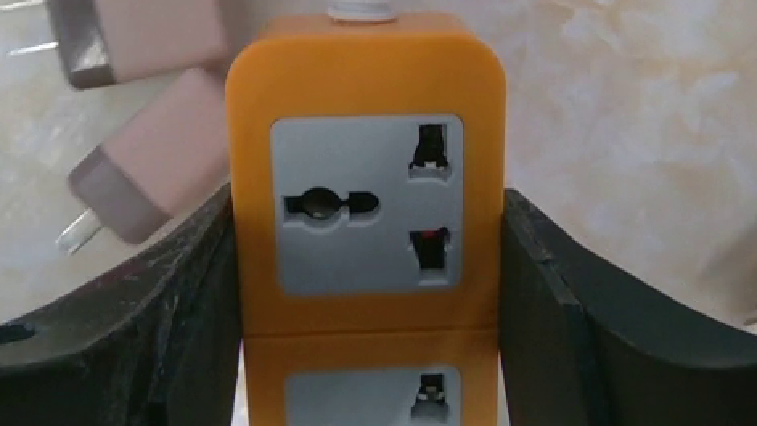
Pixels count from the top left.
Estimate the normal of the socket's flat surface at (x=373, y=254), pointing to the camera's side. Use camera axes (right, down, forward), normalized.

x=0.04, y=0.33, z=-0.94

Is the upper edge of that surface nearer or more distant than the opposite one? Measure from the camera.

nearer

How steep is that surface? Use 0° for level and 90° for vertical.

8°

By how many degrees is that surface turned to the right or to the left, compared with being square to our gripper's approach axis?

to the right by 5°

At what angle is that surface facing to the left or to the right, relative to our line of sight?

to the right by 2°

